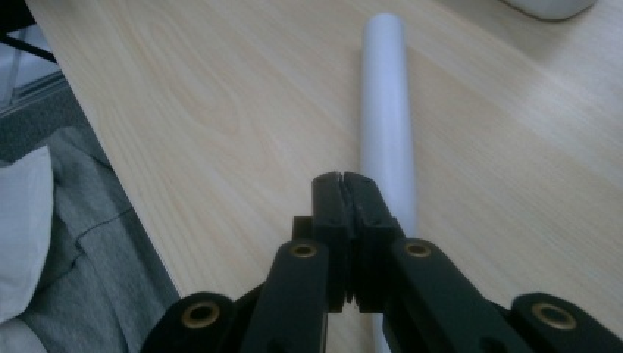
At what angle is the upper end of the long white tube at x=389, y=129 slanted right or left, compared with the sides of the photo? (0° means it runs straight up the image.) Left by 6 degrees
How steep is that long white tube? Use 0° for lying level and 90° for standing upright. 5 degrees
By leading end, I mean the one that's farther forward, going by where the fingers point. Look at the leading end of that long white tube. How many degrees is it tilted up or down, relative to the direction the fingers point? Up by 48 degrees
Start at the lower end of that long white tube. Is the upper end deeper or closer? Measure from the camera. Deeper
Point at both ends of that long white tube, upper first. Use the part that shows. x=376, y=14 and x=400, y=236
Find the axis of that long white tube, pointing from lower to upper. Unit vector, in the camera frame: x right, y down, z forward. [0.01, -0.91, 0.41]
